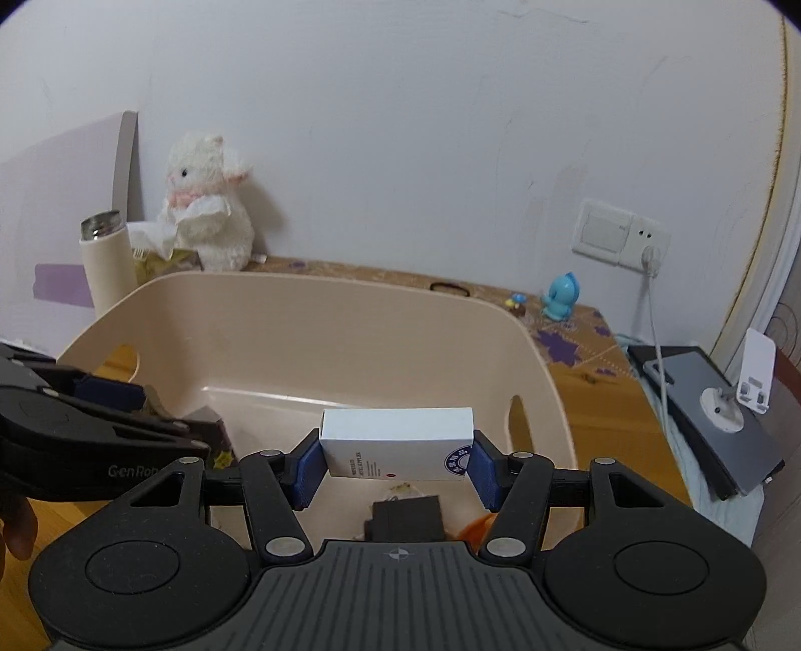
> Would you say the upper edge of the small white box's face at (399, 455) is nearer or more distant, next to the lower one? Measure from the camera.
Nearer.
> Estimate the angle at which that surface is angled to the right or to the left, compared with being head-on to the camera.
1° left.
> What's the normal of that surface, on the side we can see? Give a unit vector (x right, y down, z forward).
[-0.01, 0.44, -0.90]
